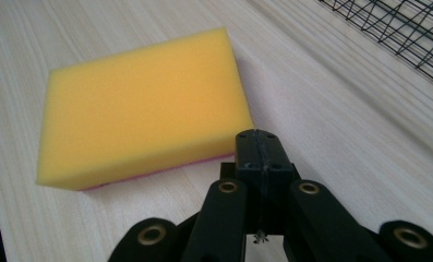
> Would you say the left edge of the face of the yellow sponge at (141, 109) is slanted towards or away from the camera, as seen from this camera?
away
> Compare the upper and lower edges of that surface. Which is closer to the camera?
lower
